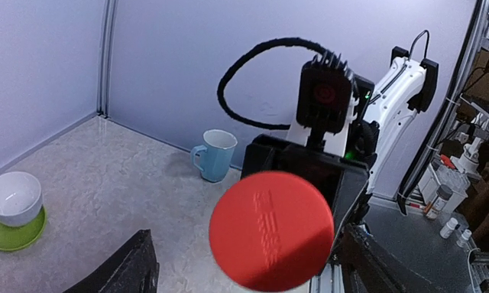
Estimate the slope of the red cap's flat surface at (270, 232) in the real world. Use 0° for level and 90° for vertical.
54 degrees.
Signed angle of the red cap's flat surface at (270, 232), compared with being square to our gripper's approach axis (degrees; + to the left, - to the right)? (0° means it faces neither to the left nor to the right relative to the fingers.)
7
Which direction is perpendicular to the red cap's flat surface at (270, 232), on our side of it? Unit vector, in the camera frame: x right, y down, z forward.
x=-0.10, y=-0.14, z=-0.98
